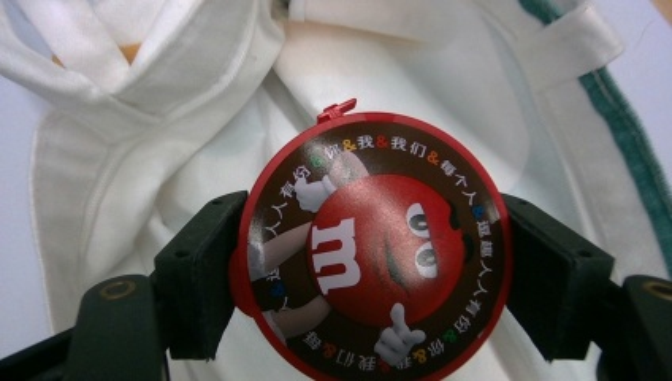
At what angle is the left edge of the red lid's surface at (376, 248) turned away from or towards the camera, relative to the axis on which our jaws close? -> 2 deg towards
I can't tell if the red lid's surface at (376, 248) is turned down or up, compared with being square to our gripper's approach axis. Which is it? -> up
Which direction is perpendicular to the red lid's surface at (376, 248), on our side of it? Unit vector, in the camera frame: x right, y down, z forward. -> [0.04, -0.08, -1.00]
